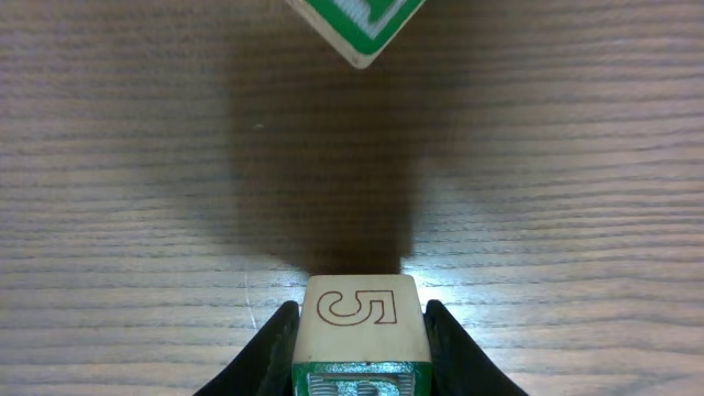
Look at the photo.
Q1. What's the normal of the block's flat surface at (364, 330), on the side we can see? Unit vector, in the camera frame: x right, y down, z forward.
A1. x=-0.08, y=-0.91, z=-0.42

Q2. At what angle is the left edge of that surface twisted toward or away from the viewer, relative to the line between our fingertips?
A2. 5 degrees away

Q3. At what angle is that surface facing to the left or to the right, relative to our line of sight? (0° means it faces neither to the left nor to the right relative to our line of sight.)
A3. 5 degrees left

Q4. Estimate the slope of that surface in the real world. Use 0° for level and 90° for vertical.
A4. 82 degrees

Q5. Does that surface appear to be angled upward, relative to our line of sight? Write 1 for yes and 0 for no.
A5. 1

